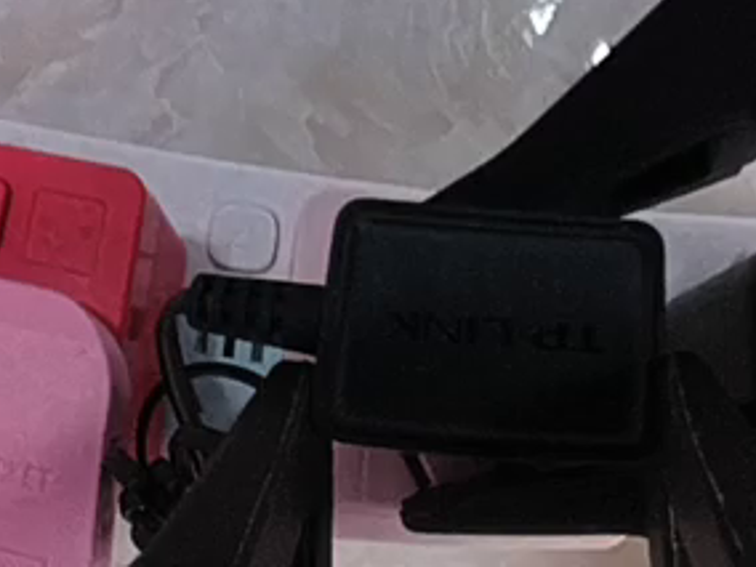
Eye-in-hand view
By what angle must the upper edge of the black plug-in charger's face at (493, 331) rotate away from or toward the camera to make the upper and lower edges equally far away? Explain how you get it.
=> Normal (right, down, forward): x=-0.09, y=-0.07, z=-0.99
Result: Turn it 1° toward the camera
